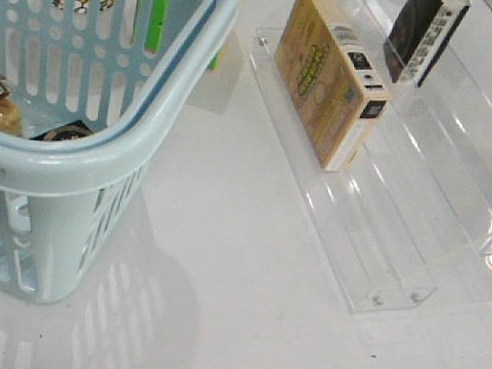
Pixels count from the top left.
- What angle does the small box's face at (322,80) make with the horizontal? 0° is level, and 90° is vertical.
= 90°
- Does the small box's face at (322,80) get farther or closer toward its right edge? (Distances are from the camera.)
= closer
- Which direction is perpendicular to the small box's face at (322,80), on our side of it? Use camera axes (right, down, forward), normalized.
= [-0.92, 0.02, -0.39]
